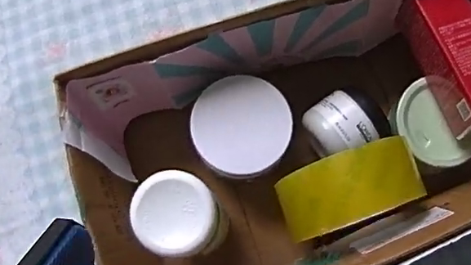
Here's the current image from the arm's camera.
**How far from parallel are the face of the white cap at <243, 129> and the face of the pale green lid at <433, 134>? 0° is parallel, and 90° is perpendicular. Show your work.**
Normal (right, down, forward): (-0.03, -0.22, -0.98)
Other normal: (-0.10, -0.23, -0.97)
Result: 4 deg

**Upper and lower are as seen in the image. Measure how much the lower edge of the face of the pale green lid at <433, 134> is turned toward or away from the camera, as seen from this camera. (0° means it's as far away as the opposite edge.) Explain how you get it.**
Normal (right, down, forward): (-0.10, -0.23, -0.97)
Result: toward by 14 deg

